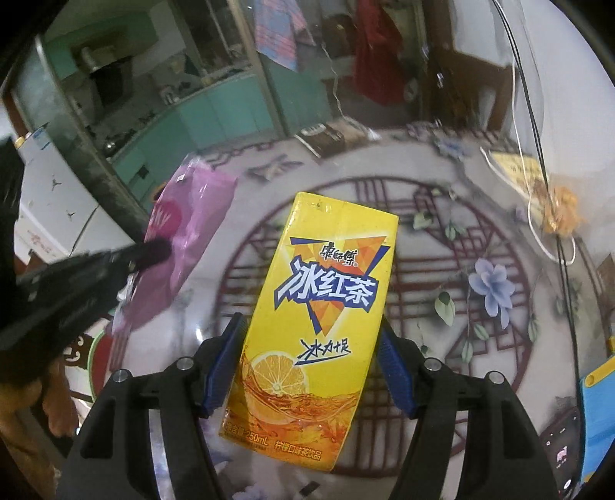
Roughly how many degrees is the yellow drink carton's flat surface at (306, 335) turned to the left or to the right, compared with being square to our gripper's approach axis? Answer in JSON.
{"direction": "left", "degrees": 5}
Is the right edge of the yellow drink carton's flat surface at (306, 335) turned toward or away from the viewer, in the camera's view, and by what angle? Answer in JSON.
{"direction": "toward", "degrees": 4}
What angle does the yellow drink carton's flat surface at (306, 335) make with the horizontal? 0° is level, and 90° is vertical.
18 degrees.
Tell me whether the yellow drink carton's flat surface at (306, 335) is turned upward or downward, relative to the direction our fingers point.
Up.
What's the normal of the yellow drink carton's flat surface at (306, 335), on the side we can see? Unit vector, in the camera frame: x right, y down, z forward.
x=-0.07, y=-0.36, z=-0.93
